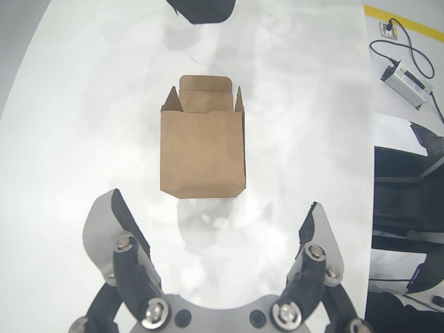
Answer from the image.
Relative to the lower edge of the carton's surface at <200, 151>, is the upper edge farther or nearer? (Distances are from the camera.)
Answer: farther
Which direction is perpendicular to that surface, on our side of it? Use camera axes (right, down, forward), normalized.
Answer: x=0.06, y=-0.27, z=-0.96
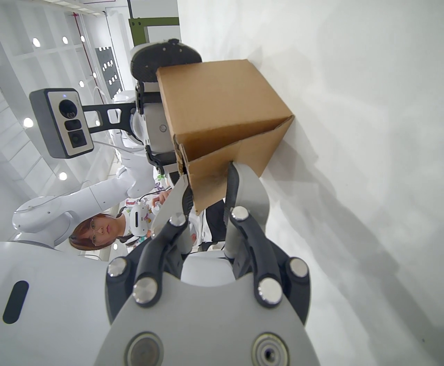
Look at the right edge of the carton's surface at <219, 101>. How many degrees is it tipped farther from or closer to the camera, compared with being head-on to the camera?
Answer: 4° farther
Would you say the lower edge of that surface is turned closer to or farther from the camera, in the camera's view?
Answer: closer
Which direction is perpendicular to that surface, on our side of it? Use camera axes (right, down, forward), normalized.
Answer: x=0.06, y=-0.46, z=-0.89
